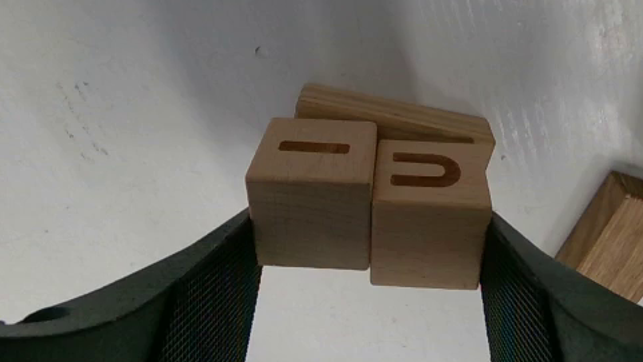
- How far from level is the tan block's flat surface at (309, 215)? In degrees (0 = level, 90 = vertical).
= 3°.
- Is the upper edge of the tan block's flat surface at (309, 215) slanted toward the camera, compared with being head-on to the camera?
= Yes.
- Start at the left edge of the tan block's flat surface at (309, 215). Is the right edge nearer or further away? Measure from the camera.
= Nearer.
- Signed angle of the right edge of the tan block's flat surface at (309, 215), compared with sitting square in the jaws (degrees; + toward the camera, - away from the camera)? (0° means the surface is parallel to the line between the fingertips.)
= 0
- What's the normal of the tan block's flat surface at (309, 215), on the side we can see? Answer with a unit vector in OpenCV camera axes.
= [-0.12, 0.59, -0.80]
